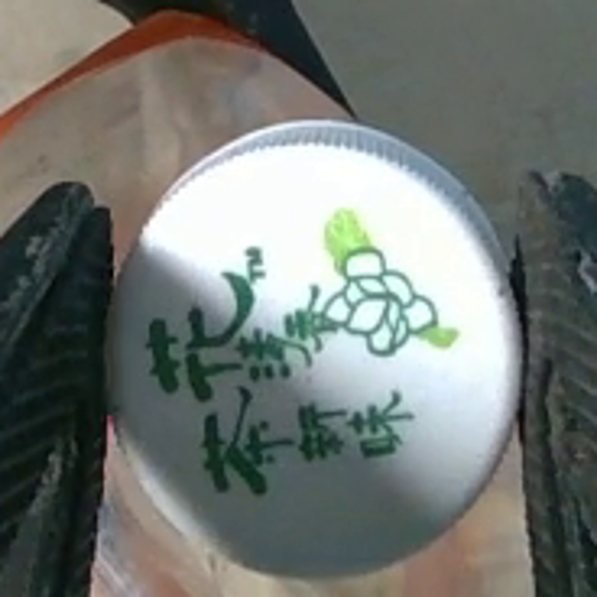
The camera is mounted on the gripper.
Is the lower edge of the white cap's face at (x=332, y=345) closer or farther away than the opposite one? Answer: Farther away
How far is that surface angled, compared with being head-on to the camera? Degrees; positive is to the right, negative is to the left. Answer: 0
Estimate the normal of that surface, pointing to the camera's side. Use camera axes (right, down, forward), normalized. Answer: [-0.03, 0.23, -0.97]
